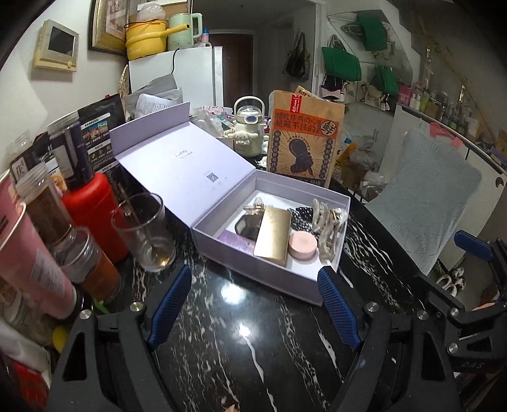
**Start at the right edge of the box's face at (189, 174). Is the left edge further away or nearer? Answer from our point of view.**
nearer

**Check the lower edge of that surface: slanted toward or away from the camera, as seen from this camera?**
toward

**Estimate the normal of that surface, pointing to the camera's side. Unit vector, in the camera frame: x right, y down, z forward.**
(0.40, -0.56, -0.72)

